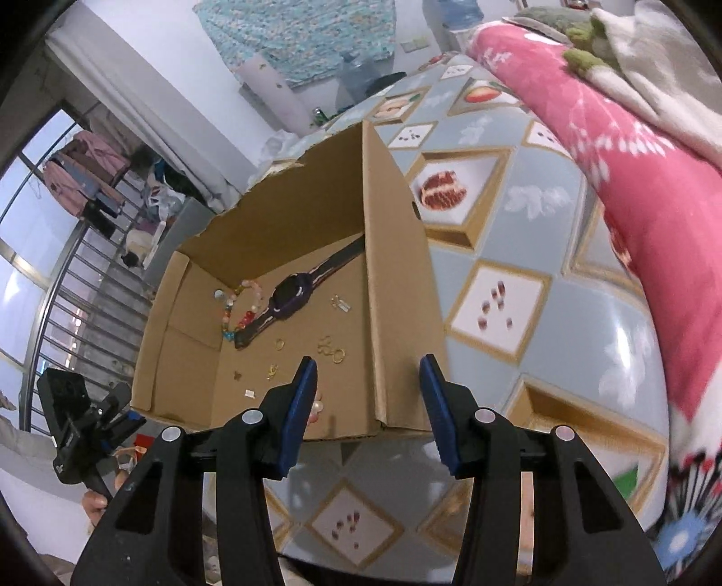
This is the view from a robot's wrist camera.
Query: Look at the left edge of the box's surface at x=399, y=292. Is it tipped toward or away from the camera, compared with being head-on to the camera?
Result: Toward the camera.
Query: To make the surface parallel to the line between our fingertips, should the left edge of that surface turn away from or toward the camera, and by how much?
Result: Turn it away from the camera by 59 degrees.
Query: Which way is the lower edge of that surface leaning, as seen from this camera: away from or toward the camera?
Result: Toward the camera.
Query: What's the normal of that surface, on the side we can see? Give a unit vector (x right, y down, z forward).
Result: (0.85, -0.28, -0.45)
